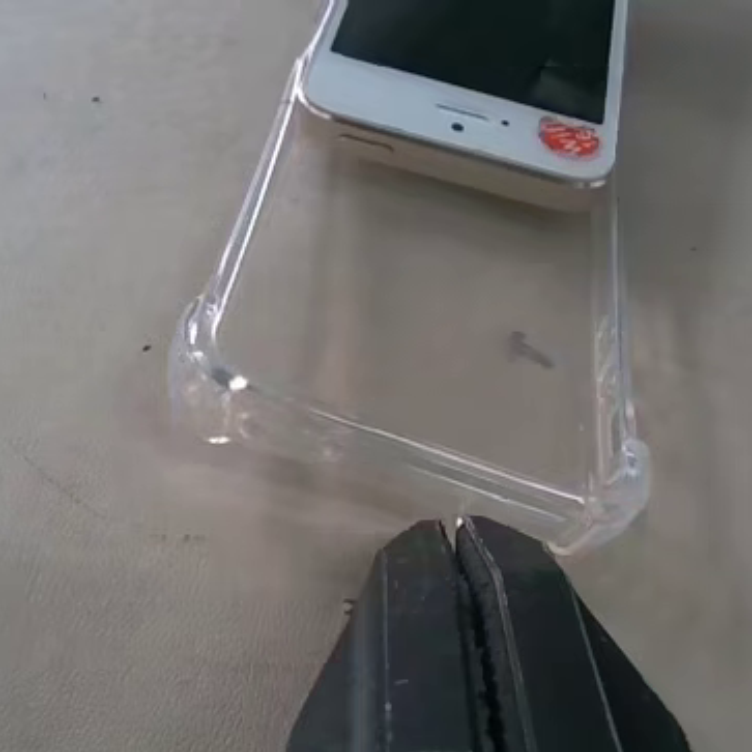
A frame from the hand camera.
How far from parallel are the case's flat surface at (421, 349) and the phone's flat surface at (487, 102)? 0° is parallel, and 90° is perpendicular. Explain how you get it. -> Normal (right, down, forward): (0.15, -0.64, -0.75)
Other normal: (0.10, -0.54, -0.83)
Result: 8°
